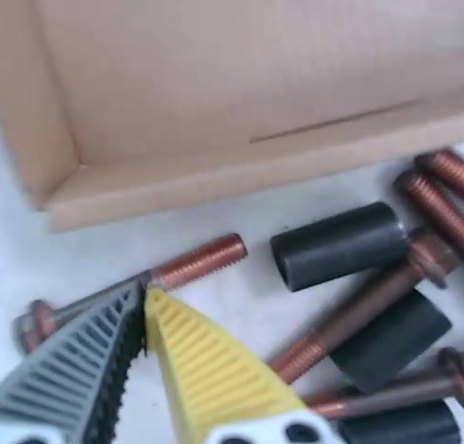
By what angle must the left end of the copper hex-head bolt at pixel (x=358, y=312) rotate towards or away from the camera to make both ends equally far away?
Turn it 6 deg towards the camera.
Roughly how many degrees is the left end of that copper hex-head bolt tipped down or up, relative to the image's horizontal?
37 deg down.
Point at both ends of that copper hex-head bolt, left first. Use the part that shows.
(x=276, y=374) and (x=447, y=245)
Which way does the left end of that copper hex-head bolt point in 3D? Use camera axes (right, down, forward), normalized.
x=-0.72, y=0.67, z=0.16
